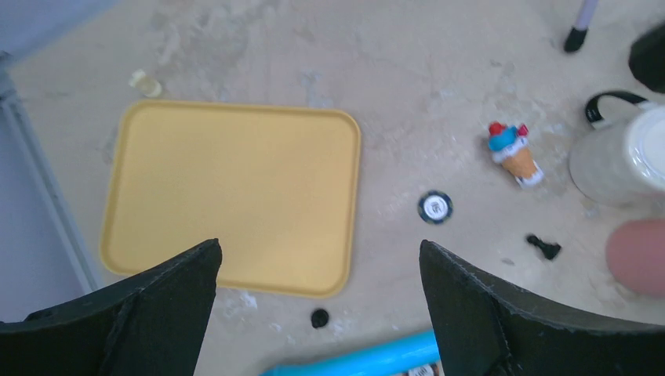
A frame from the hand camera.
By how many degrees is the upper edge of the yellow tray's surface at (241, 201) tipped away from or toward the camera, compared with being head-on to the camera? Away by 6 degrees
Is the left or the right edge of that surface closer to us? Right
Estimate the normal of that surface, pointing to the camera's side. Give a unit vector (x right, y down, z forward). (-0.09, -0.14, -0.99)
